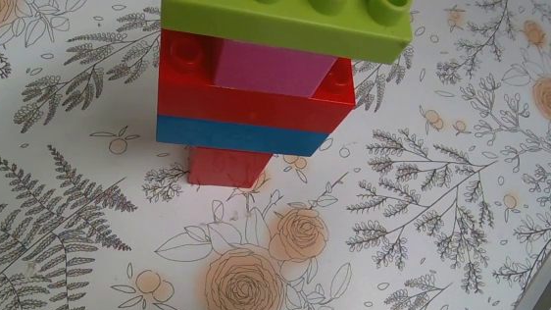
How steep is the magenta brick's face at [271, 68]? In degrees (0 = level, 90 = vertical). 86°.
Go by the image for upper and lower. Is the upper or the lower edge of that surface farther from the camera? The lower edge.
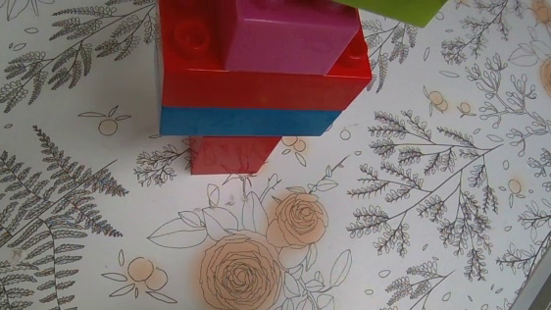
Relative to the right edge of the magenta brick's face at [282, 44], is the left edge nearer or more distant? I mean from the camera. Nearer.
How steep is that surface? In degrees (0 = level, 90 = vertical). 86°.
